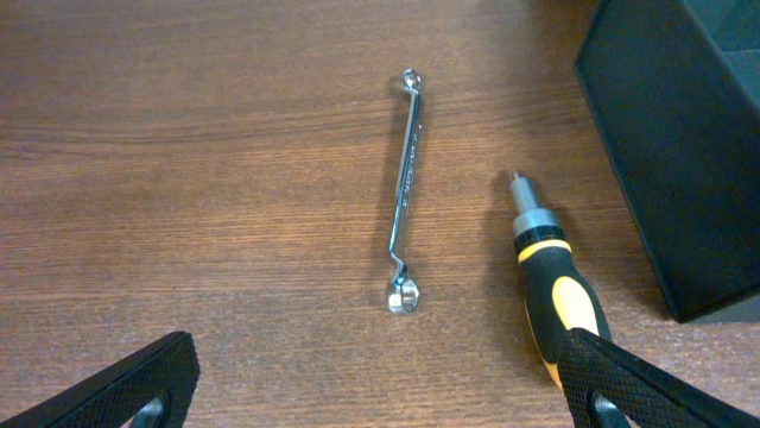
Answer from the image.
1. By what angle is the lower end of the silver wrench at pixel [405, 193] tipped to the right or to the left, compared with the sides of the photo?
6° left
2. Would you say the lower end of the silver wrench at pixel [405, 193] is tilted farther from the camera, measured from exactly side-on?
No
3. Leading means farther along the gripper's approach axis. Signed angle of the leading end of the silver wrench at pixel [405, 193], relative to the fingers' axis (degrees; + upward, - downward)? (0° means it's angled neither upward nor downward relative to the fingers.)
37
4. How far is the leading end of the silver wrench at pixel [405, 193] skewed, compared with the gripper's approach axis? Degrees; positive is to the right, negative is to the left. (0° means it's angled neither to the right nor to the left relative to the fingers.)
8
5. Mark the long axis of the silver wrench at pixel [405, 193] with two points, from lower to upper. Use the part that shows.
[392, 313] and [418, 69]
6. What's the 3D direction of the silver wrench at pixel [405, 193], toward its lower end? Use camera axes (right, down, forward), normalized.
x=-0.12, y=0.88, z=-0.46
